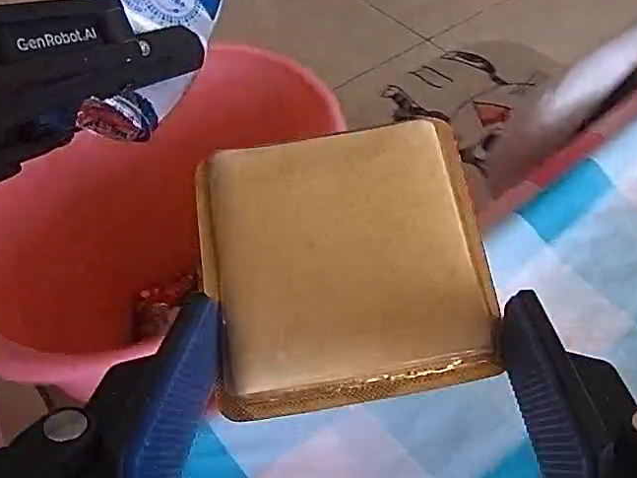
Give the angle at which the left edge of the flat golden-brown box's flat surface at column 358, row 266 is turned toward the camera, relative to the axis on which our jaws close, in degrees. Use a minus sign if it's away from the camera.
-1
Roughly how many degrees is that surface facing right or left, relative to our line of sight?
2 degrees left.
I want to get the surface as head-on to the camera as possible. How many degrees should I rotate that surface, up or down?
Turn it 21 degrees down.
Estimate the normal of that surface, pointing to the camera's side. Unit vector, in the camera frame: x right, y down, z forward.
(-0.09, -0.39, -0.92)
